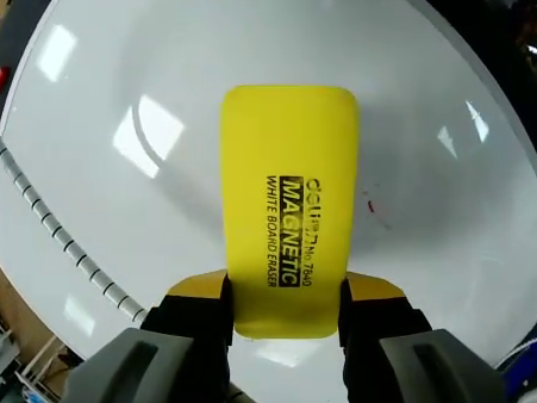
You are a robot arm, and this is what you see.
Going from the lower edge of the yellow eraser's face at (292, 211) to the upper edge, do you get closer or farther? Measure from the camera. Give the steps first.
Normal (right, down, forward): [-0.06, 0.26, -0.96]
Result: closer

